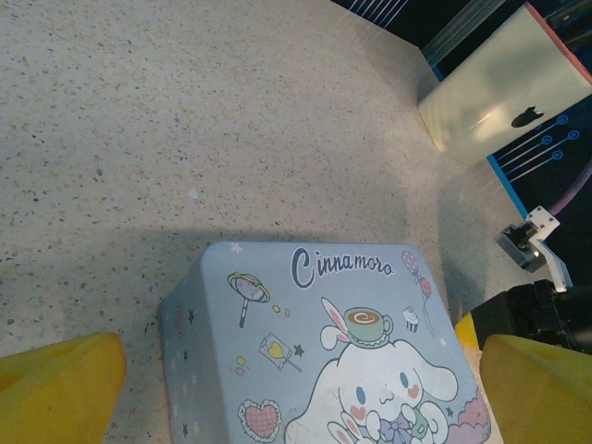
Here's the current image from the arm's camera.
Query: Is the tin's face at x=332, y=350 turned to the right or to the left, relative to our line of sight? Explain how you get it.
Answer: Normal (right, down, forward): x=0.56, y=-0.46, z=-0.69
Result: to the right
